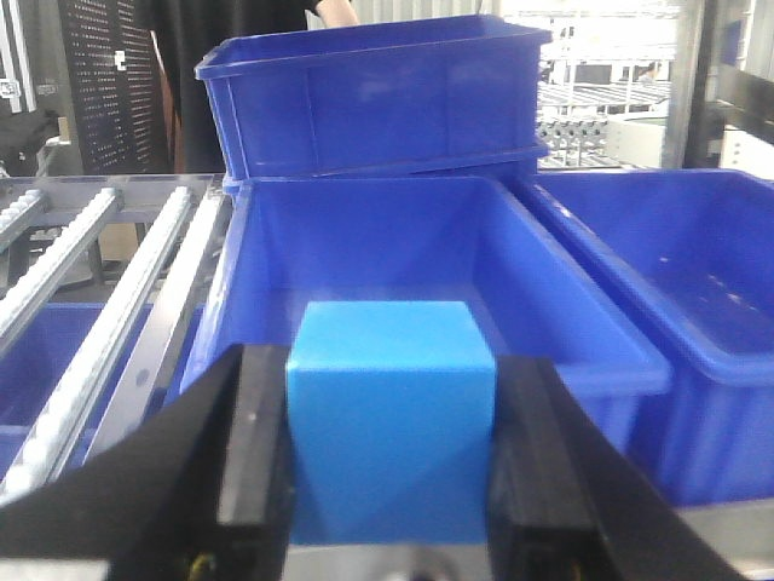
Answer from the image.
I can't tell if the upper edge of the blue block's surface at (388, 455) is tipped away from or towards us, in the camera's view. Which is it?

towards us

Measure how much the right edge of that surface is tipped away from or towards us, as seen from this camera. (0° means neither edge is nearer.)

away from us by 3°

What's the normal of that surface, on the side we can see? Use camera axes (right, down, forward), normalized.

[0.03, 0.44, -0.90]

